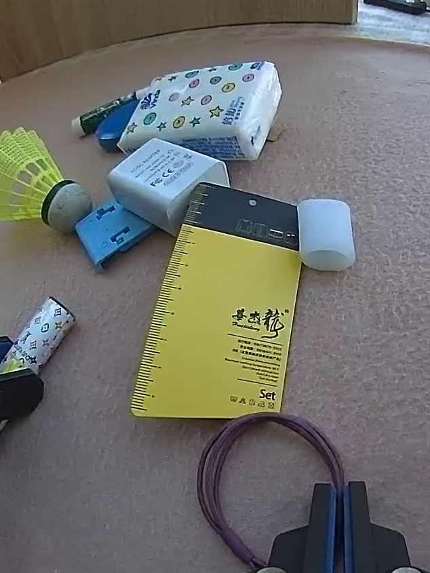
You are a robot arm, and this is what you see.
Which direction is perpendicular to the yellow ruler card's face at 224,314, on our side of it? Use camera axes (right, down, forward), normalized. x=0.06, y=-0.48, z=-0.88
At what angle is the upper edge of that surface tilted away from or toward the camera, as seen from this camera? 25 deg away
